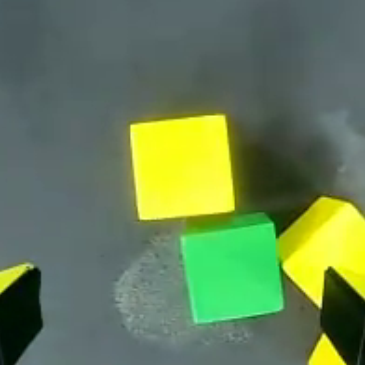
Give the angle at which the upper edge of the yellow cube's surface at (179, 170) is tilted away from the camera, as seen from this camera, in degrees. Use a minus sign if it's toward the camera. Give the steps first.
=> Normal (right, down, forward): x=-0.10, y=0.11, z=-0.99
Result: -5
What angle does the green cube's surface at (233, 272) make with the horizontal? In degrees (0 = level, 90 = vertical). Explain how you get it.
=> Normal (right, down, forward): x=-0.12, y=0.05, z=-0.99
Up: x=-0.09, y=0.05, z=-0.99
Result: 1°
